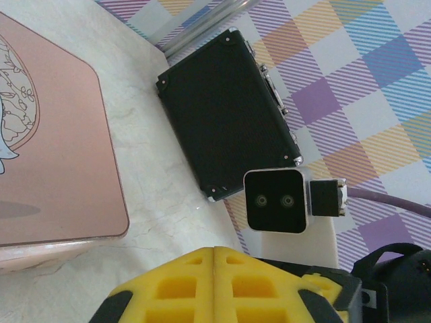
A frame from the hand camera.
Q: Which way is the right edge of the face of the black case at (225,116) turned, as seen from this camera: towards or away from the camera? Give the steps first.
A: Normal (right, down, forward): (-0.35, 0.08, -0.93)
Result: towards
